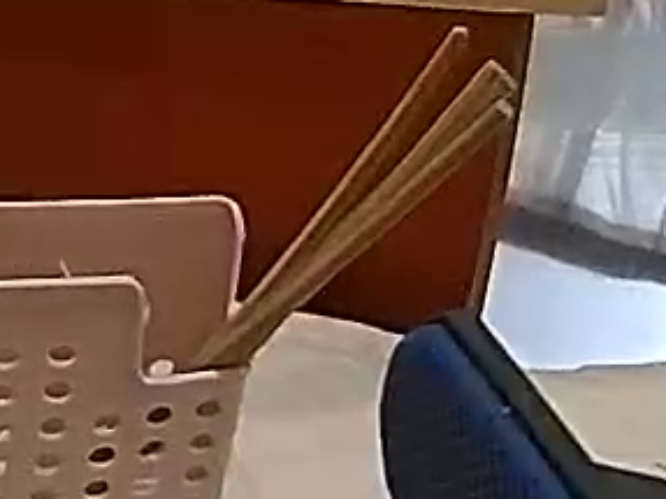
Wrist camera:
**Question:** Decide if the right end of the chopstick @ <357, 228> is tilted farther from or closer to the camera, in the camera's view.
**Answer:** Closer.

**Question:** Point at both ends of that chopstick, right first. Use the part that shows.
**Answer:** <514, 81> and <193, 369>

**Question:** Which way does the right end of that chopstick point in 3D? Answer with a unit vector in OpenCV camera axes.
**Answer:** (0.69, -0.59, -0.42)

